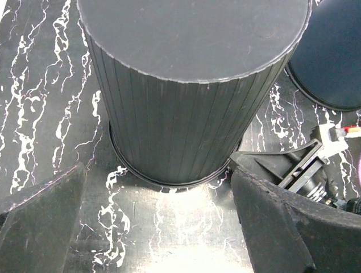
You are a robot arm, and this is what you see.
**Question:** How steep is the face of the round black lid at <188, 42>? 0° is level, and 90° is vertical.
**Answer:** 10 degrees.

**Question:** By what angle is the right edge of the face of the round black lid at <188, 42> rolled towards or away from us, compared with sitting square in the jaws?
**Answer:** 1 degree towards.

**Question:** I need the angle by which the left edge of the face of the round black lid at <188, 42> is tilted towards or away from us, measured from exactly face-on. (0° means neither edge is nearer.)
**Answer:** 5 degrees towards.

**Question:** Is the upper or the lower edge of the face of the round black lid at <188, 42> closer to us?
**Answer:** Lower.

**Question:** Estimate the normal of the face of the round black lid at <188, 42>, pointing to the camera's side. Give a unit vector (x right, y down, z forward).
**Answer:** x=0.04, y=-0.29, z=-0.95

